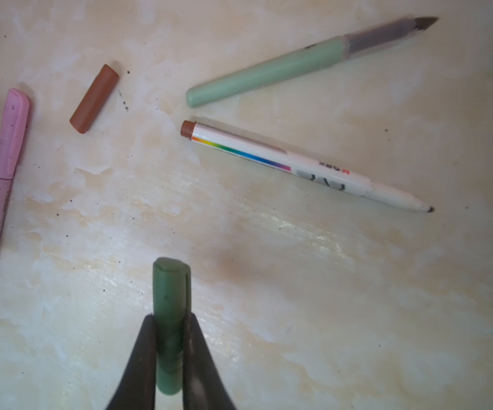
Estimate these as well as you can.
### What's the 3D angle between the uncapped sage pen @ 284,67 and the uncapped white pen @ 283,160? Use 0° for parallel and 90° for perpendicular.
32 degrees.

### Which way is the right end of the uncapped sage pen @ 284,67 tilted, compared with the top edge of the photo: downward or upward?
Upward.

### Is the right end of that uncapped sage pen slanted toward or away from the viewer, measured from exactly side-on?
Away from the viewer.

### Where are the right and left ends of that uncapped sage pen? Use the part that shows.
438,18 and 186,99

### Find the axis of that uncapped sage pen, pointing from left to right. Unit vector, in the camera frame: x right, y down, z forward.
[0.98, -0.20, 0.08]

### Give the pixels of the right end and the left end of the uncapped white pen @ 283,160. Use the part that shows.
433,211 and 182,126

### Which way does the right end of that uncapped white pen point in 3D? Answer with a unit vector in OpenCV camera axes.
[0.93, 0.34, 0.16]

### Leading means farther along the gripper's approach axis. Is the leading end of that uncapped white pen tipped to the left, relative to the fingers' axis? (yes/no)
Yes.

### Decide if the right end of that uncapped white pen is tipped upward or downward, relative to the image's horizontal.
Downward.

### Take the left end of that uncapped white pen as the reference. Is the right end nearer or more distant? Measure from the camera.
More distant.

